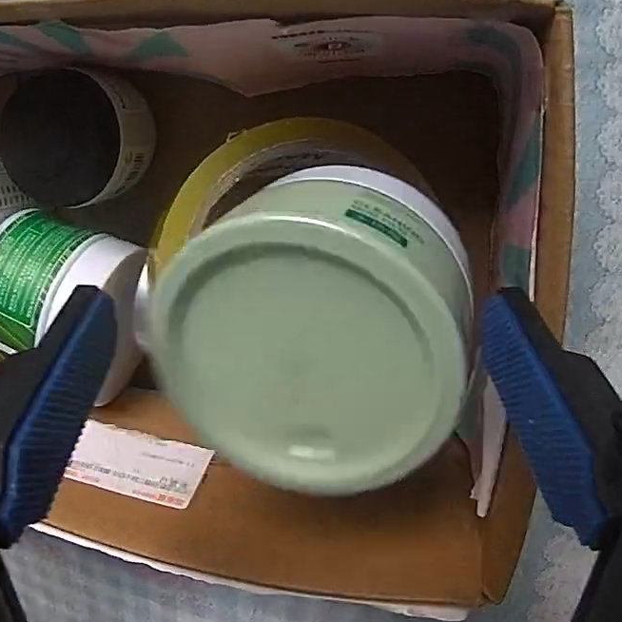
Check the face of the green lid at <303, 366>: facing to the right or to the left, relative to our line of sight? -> to the left
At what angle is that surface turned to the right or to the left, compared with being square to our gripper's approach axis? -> 13° to the left
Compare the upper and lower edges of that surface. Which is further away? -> the lower edge
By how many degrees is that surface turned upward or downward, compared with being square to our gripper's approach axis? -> 6° upward
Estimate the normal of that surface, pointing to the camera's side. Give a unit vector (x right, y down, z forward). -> (-0.19, 0.41, -0.89)
